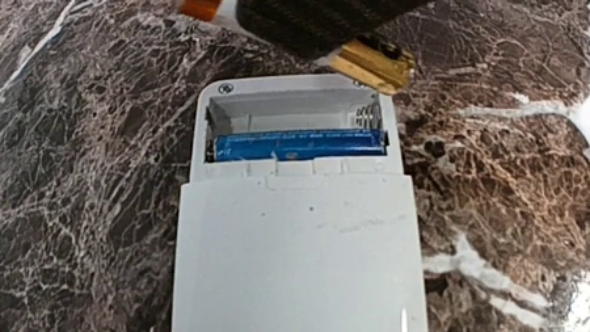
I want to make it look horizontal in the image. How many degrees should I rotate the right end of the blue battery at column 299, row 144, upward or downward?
turn it downward by 2°
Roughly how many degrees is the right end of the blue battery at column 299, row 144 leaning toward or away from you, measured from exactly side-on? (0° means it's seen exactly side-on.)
toward me by 3°
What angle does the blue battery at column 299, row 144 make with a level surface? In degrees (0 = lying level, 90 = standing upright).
5°
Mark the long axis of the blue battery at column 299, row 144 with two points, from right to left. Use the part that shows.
column 384, row 143 and column 214, row 149
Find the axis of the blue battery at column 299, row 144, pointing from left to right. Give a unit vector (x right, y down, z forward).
(1.00, -0.04, -0.06)
